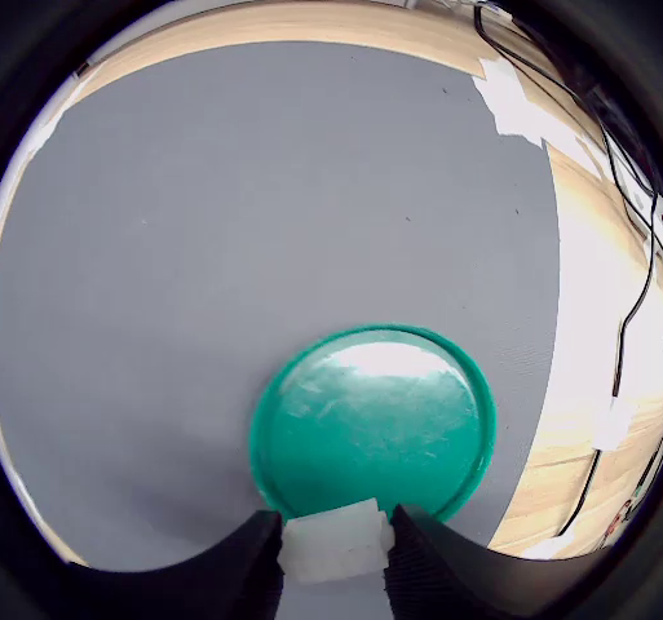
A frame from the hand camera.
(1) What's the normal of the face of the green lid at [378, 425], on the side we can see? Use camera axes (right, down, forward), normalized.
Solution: x=0.02, y=-0.07, z=-1.00
